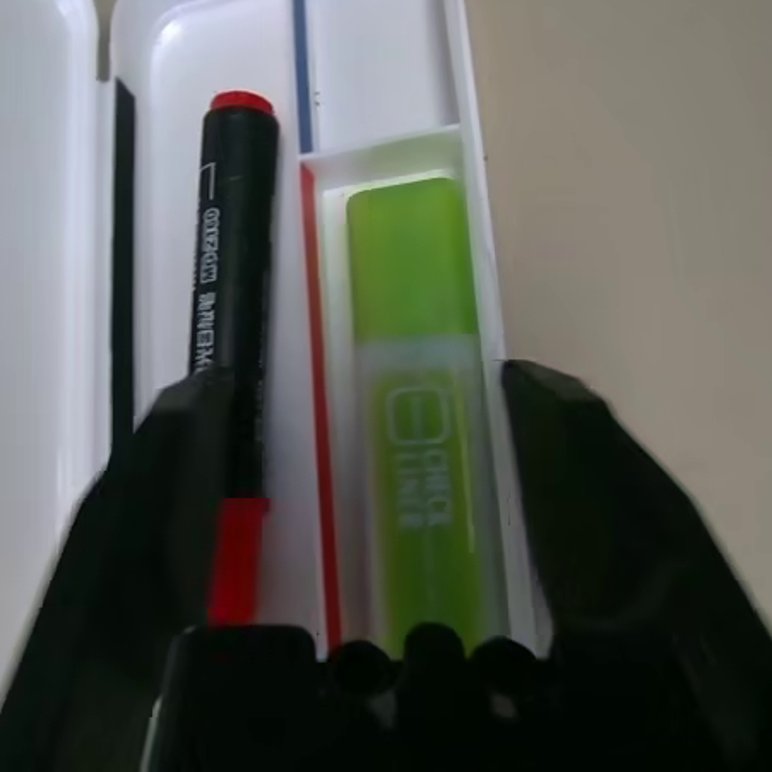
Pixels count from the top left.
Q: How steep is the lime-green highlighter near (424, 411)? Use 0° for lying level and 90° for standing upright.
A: 1°.
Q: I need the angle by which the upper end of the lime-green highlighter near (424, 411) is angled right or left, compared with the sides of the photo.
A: Left by 4°.
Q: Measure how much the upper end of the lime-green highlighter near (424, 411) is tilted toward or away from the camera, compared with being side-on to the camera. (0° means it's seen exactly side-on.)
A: Away by 7°.
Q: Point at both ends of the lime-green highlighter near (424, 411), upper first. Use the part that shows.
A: (406, 182) and (442, 652)
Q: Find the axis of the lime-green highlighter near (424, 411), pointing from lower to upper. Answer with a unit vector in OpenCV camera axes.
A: [-0.06, -0.99, 0.15]
